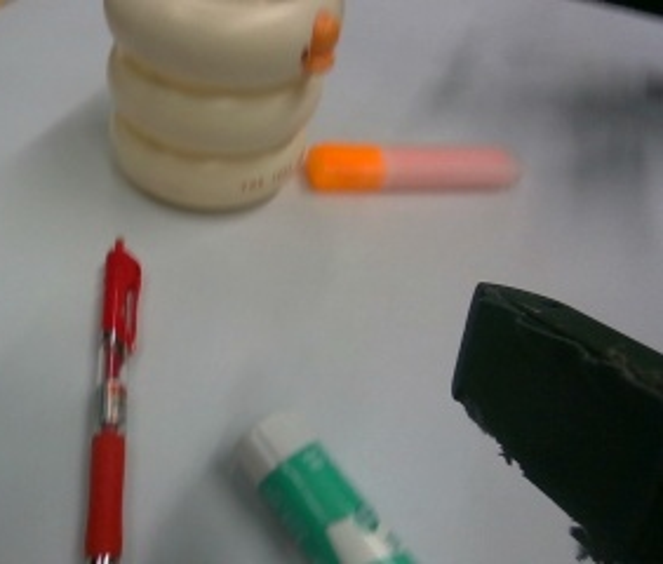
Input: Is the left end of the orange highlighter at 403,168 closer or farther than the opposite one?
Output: closer
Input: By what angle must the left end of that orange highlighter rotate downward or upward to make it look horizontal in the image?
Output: 0 deg
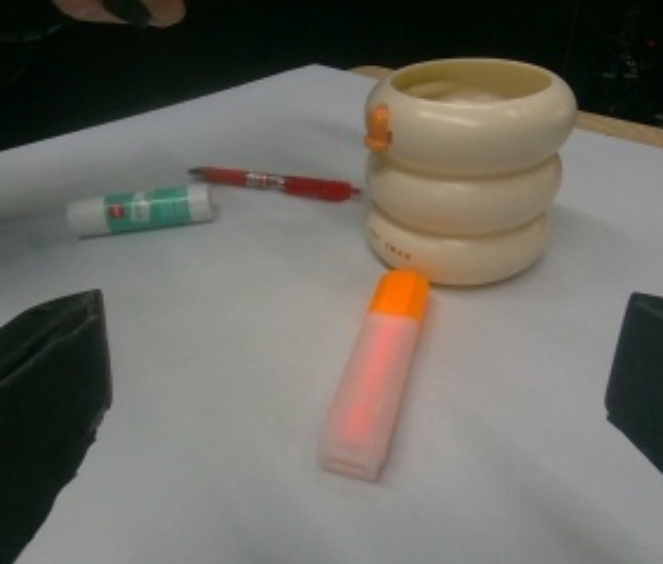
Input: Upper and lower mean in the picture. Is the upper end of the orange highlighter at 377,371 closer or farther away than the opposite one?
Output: farther away
